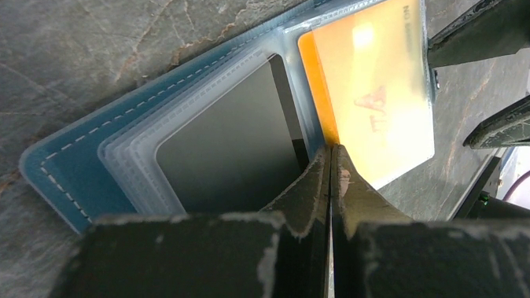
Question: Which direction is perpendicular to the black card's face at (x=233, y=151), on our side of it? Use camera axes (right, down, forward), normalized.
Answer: [0.77, 0.17, -0.62]

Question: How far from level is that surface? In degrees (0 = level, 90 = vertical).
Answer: 11°

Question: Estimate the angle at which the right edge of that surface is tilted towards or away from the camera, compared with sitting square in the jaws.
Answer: Away by 61°

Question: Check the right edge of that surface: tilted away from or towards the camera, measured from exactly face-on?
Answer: Away

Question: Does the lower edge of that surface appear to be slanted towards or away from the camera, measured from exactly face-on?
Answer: Away

